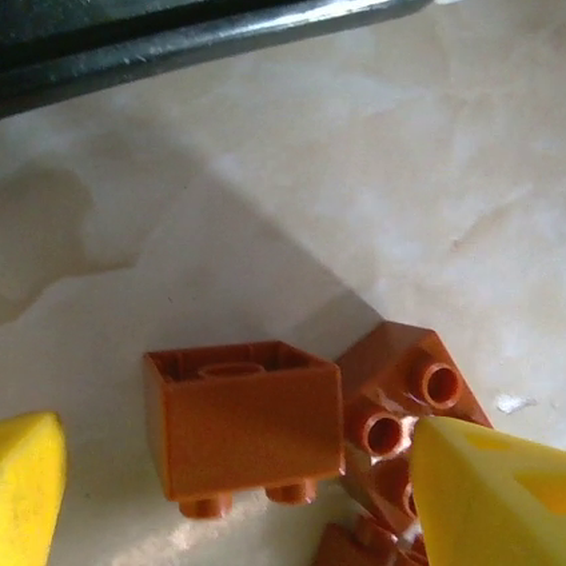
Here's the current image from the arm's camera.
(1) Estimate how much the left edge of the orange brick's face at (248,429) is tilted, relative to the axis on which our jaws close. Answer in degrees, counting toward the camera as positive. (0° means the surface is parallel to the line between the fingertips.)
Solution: 14
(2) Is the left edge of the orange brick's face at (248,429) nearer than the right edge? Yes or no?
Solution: Yes
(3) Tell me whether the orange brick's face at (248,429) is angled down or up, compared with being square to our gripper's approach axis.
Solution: Up
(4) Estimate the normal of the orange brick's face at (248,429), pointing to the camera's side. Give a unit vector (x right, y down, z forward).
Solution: (0.33, 0.02, -0.94)
